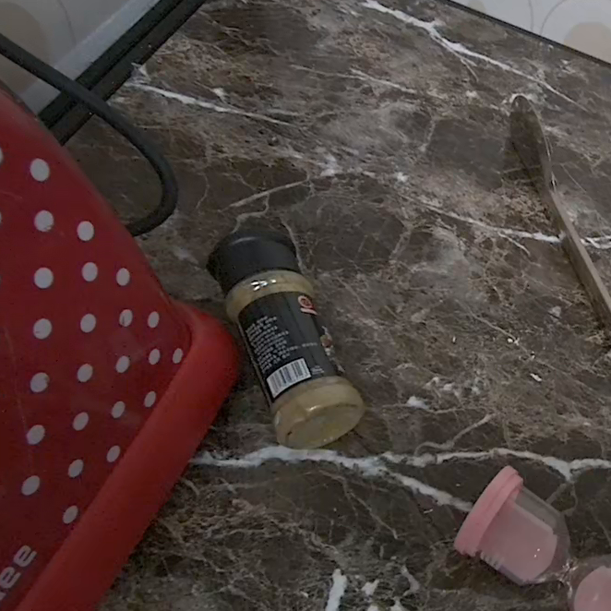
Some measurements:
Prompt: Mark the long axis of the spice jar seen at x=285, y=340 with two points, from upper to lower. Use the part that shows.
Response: x=240, y=230 and x=328, y=443

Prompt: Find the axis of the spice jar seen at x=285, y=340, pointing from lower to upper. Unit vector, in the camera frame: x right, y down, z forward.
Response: (-0.31, -0.78, 0.54)

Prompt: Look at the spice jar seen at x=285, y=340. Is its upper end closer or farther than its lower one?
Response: farther

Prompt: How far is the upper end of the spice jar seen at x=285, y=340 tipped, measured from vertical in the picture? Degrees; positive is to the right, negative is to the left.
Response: -22

